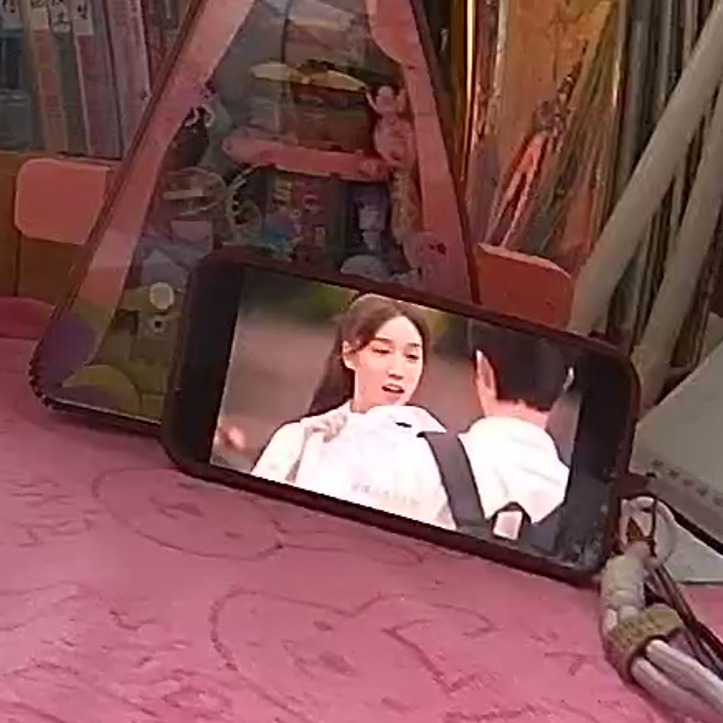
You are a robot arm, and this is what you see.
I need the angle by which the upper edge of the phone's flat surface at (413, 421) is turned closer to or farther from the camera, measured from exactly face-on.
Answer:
Farther by 8 degrees
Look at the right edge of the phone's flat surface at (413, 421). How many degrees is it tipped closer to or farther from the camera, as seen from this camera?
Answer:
Closer by 1 degree
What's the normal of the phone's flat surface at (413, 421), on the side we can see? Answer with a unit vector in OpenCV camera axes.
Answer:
x=-0.06, y=-0.19, z=-0.98
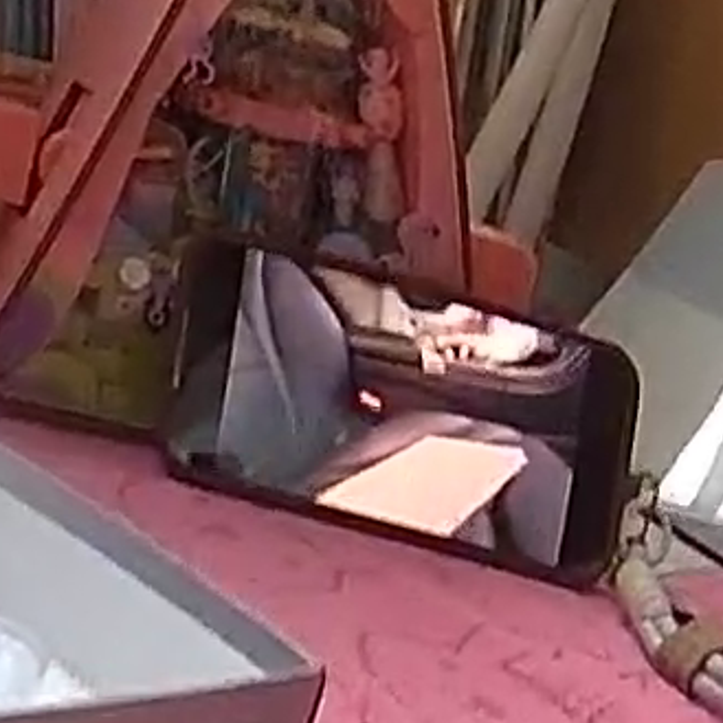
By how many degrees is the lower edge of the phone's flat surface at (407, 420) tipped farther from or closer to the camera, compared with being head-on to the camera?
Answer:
Closer by 5 degrees
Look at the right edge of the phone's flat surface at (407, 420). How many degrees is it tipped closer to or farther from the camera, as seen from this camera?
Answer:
Farther by 19 degrees
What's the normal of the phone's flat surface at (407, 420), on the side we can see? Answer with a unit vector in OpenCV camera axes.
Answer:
x=0.30, y=-0.11, z=-0.95
